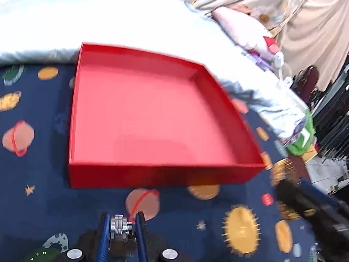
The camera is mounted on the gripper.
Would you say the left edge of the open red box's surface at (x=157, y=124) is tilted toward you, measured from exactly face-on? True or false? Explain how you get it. Normal (right, down, forward): x=0.41, y=-0.64, z=-0.65
Result: True.
